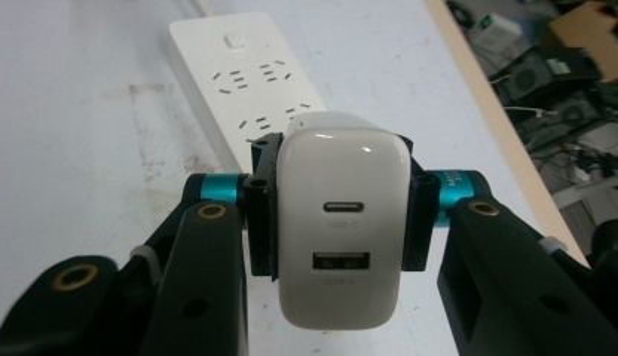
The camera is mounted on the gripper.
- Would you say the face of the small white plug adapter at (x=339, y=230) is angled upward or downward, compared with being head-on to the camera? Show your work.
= Normal (right, down, forward): (0.00, 0.24, -0.97)
Result: downward
